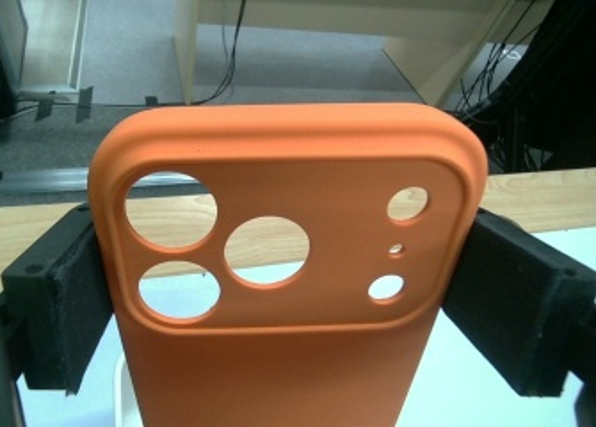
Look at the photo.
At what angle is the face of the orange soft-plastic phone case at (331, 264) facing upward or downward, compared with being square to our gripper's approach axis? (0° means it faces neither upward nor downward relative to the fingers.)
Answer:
12° downward
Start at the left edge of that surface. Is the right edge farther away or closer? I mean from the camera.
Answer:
farther away
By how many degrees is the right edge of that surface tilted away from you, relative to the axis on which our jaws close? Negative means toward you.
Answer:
1
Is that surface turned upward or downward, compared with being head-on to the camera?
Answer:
downward
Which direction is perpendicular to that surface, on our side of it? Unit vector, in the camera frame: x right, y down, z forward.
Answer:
(0.16, 0.49, -0.86)
